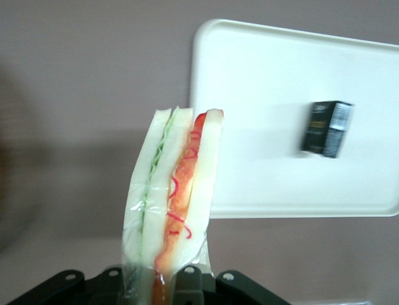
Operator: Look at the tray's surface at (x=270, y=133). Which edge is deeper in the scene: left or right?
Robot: Right.
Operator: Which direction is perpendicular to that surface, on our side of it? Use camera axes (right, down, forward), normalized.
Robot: (0.18, 0.16, -0.97)
